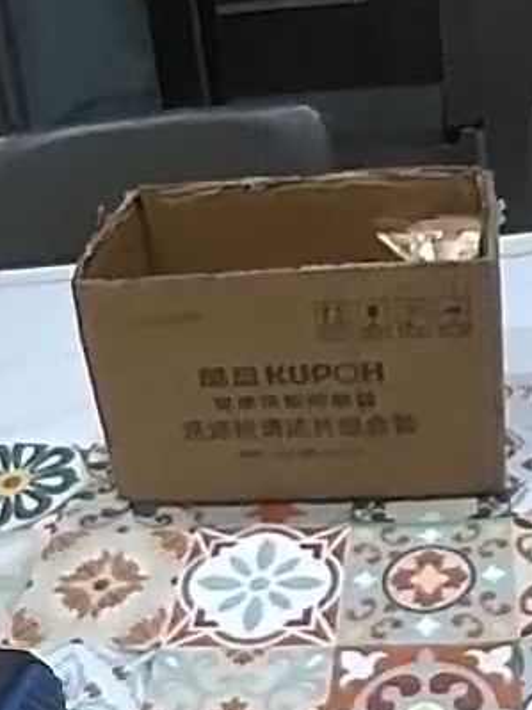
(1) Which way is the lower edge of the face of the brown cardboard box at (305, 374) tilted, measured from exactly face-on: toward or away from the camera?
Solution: Away from the camera.
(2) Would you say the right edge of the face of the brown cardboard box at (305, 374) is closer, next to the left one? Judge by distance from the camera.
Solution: Yes.
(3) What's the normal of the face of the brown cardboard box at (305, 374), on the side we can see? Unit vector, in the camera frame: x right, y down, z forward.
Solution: x=-0.16, y=0.51, z=-0.84
